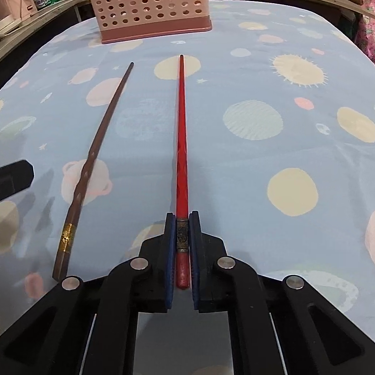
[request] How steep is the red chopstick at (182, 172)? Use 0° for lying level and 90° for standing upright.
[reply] 3°
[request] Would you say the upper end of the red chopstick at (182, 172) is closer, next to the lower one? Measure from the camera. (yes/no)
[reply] no
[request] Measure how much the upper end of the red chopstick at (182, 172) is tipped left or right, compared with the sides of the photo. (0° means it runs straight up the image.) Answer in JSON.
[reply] {"direction": "none", "degrees": 0}
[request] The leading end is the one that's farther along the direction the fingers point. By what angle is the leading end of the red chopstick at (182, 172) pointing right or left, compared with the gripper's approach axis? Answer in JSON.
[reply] {"direction": "left", "degrees": 1}
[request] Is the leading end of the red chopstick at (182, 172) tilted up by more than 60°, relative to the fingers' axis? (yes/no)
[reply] no
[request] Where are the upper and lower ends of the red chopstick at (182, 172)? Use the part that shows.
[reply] (181, 54) and (183, 289)
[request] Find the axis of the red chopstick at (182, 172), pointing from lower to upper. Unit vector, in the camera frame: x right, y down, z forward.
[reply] [-0.02, -0.84, 0.54]
